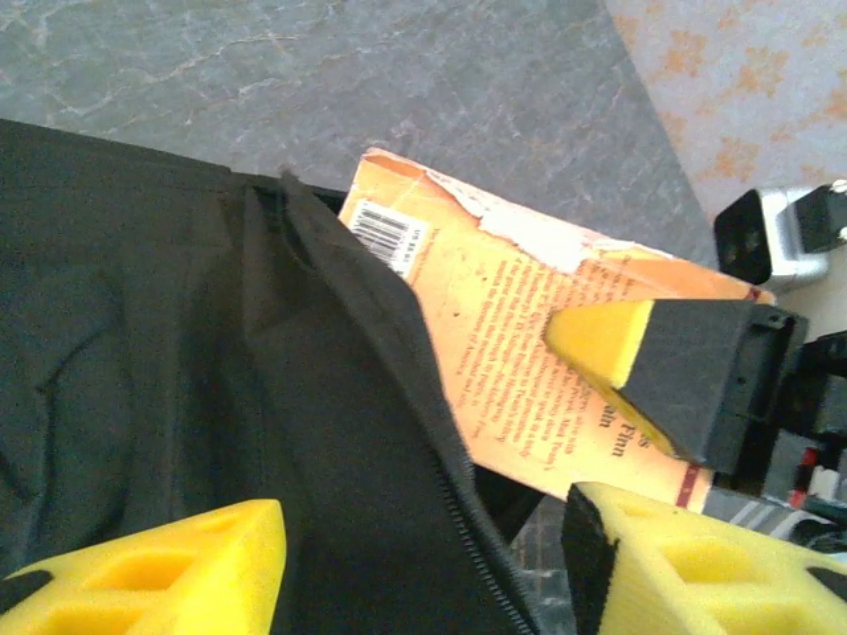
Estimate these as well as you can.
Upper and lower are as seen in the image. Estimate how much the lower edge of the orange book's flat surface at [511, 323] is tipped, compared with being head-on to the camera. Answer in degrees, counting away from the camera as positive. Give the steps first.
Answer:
Normal (right, down, forward): [-0.13, -0.07, -0.99]
Result: -3
